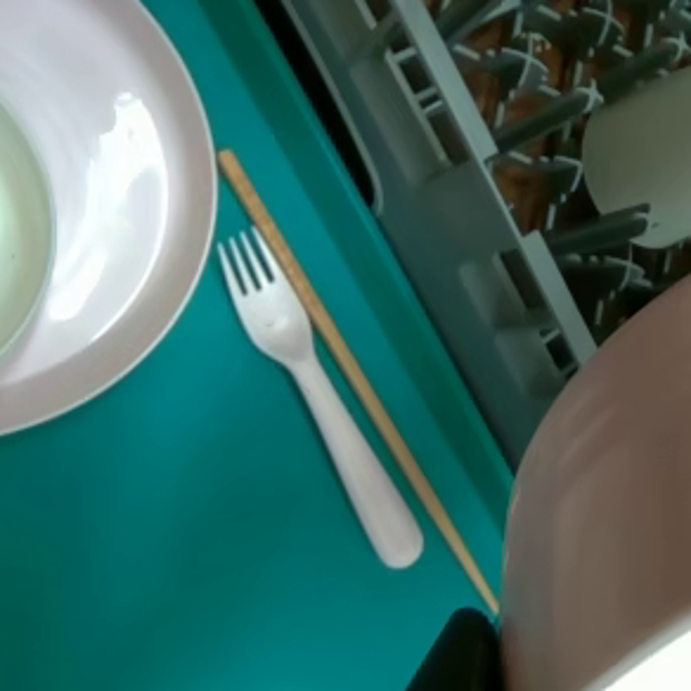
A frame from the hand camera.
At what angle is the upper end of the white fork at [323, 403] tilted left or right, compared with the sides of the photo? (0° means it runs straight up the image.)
Left by 29°.
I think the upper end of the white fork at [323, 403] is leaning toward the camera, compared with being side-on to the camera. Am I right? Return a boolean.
True
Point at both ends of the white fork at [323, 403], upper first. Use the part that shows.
[231, 238] and [413, 562]
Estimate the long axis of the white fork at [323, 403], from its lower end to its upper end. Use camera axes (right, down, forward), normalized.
[-0.47, -0.88, -0.11]
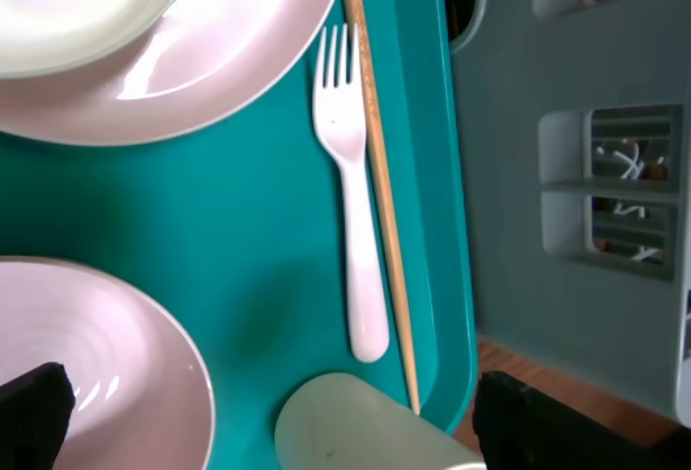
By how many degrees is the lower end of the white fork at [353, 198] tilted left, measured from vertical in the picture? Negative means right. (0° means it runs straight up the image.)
-8
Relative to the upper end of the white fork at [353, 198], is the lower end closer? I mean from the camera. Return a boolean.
False
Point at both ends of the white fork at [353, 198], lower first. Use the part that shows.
[374, 360] and [329, 27]
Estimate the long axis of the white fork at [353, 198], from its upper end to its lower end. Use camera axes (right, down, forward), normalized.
[0.13, 0.95, 0.28]
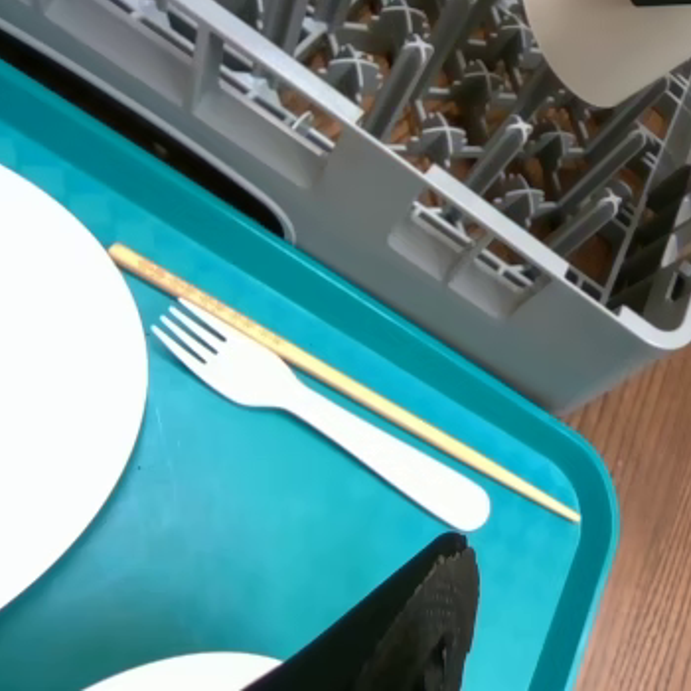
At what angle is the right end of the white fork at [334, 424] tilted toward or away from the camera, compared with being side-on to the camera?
Away from the camera by 4°.
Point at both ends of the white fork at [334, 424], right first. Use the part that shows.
[487, 518] and [160, 316]
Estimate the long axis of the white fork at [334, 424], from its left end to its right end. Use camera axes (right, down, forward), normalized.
[0.81, 0.58, 0.01]
